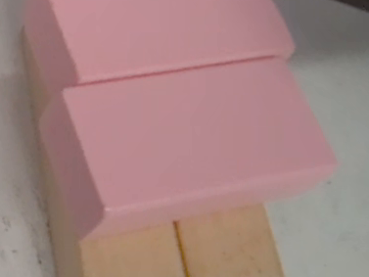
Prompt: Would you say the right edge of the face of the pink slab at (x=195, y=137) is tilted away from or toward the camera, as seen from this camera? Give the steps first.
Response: Normal (right, down, forward): x=0.50, y=-0.47, z=-0.73
Result: away

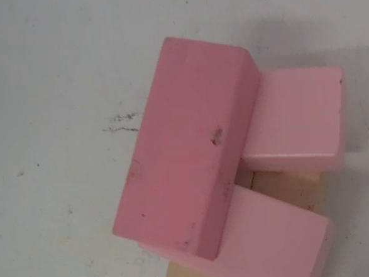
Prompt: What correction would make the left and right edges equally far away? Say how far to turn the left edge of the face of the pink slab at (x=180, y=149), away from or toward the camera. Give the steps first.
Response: Normal (right, down, forward): x=-0.40, y=-0.33, z=-0.86
Result: turn it toward the camera by 25°

